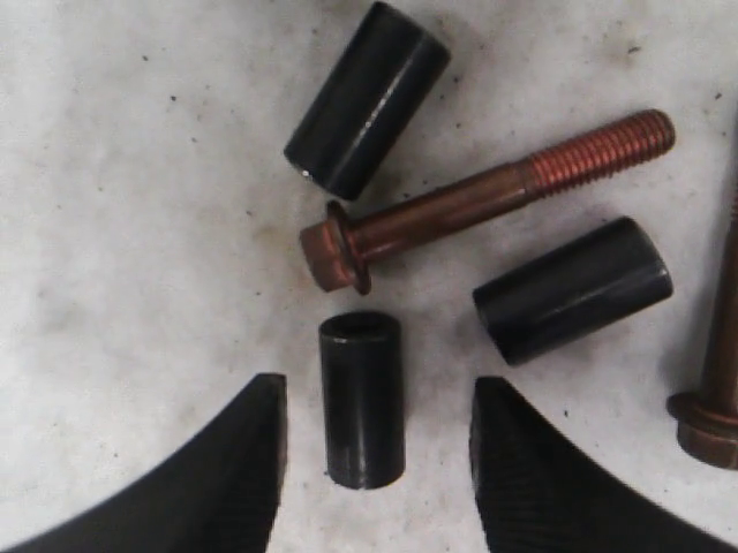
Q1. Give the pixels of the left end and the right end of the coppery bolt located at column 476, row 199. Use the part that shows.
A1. column 308, row 265 and column 672, row 122

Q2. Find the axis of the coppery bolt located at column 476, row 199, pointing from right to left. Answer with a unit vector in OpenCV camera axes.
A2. [-0.93, 0.36, 0.12]

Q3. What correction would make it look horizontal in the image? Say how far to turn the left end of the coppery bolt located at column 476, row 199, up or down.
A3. Turn it 21 degrees up.

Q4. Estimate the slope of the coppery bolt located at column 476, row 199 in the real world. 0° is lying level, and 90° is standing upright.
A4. 5 degrees.

